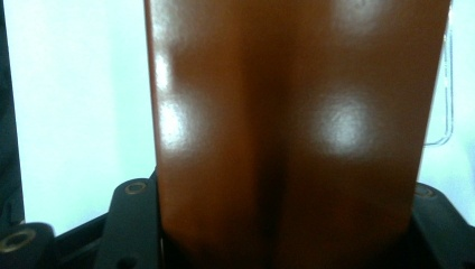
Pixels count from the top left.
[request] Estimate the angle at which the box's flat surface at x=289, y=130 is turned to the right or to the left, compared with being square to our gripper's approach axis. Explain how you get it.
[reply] Normal (right, down, forward): (-0.04, 0.26, -0.96)
Fingers: (-0.01, -0.31, 0.95)
Result: Left by 3 degrees.
